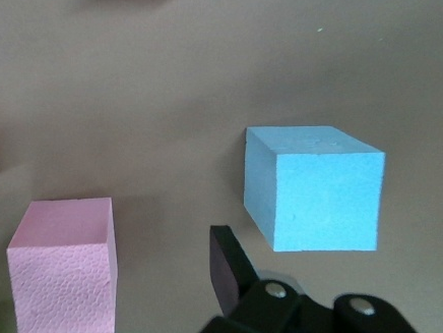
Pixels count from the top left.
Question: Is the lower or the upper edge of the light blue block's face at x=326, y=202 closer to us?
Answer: Upper.

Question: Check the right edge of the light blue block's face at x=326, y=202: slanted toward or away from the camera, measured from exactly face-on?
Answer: Away.

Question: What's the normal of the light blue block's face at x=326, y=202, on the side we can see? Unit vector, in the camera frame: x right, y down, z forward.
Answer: x=0.17, y=0.34, z=-0.92

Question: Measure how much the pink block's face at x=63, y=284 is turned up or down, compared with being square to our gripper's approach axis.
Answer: 1° down.

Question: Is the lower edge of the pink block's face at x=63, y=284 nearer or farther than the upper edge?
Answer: Farther.

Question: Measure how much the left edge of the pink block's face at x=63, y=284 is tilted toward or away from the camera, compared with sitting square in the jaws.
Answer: 3° away.

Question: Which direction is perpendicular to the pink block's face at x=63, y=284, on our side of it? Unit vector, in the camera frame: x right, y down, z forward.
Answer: x=0.20, y=0.31, z=-0.93

